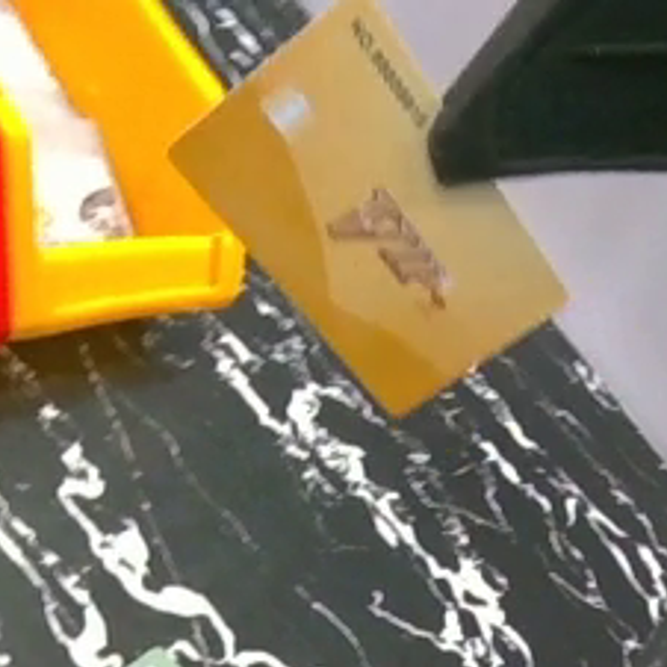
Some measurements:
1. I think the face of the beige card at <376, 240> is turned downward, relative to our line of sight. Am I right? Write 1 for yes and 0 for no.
1
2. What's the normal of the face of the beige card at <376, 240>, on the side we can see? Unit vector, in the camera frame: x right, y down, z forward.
x=-0.12, y=0.36, z=-0.93
